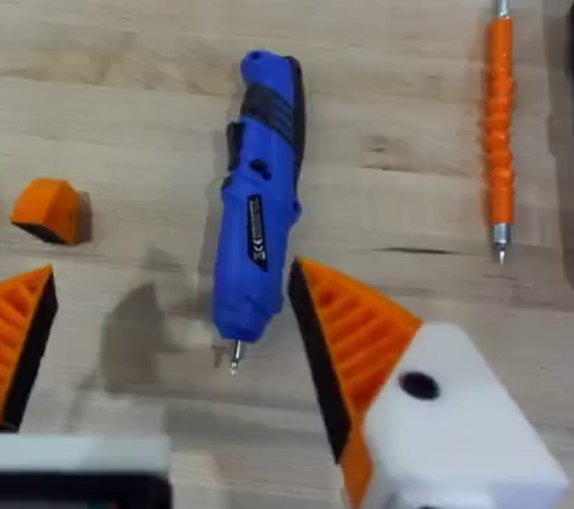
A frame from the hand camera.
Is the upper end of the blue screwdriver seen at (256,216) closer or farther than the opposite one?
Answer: Farther.
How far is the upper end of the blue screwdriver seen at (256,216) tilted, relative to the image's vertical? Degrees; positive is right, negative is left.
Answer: 8
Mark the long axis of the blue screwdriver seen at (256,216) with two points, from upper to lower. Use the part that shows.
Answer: (279,51) and (233,374)
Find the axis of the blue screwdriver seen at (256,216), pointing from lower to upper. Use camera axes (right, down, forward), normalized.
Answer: [0.12, -0.97, 0.21]
